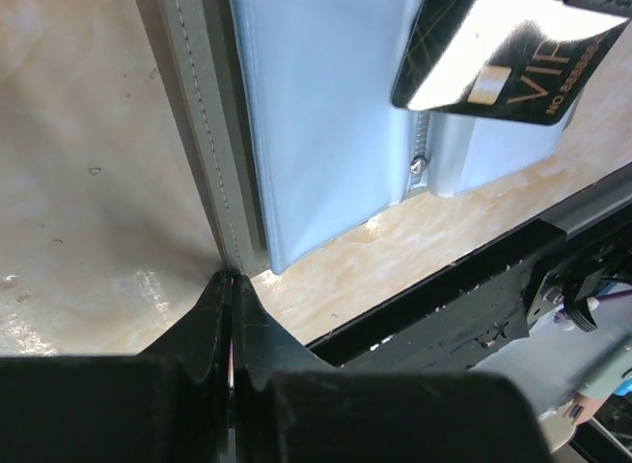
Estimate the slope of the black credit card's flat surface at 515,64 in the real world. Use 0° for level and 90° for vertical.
26 degrees
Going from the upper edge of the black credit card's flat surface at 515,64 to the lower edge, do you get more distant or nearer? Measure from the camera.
More distant
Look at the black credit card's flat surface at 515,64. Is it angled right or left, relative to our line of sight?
Right
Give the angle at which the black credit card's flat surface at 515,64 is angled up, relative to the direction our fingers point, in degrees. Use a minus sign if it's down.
6
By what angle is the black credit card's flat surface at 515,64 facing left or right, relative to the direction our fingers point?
Left by 1 degree
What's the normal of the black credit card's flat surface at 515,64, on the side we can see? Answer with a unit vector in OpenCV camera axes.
(0.13, 0.69, -0.71)
